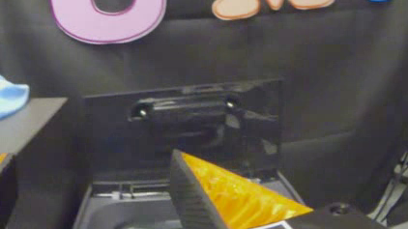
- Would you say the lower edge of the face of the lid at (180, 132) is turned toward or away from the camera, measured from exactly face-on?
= away
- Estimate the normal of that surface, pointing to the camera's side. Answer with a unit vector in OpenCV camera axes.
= x=0.16, y=0.30, z=-0.94
